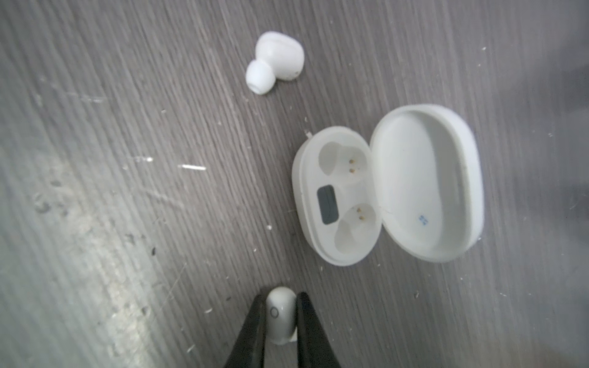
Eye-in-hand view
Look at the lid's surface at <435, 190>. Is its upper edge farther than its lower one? No.
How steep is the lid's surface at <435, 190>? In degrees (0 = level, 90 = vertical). 87 degrees.
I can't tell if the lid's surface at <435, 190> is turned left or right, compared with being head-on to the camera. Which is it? Left.
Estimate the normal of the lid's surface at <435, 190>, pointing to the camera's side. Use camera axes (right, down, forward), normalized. (-0.87, 0.25, -0.42)
